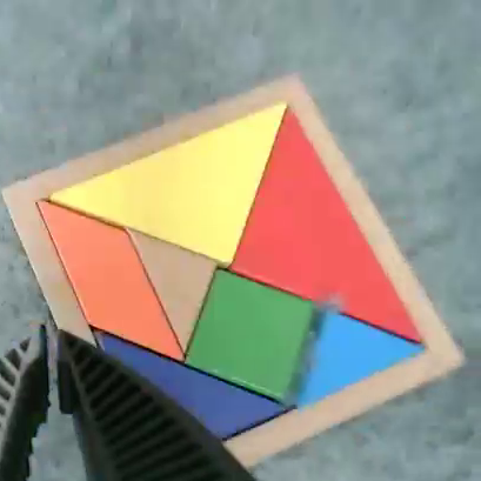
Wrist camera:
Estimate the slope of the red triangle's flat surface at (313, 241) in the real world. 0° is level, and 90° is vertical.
1 degree.
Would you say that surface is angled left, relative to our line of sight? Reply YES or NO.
NO
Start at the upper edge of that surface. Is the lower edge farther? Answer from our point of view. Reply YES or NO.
NO
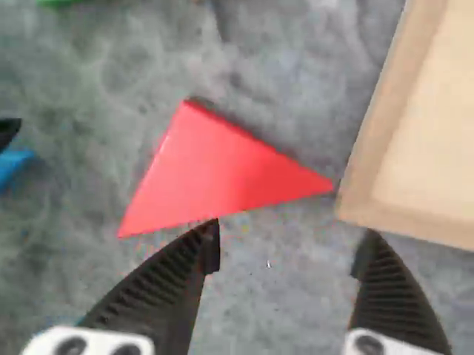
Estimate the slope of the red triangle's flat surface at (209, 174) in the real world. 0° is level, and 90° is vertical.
2 degrees.
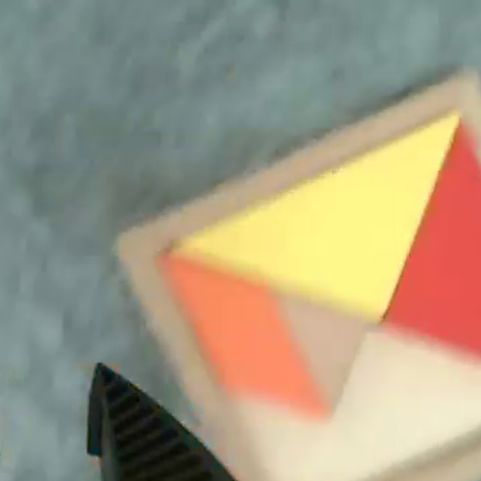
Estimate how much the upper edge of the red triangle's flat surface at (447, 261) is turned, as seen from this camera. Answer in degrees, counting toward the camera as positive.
-1
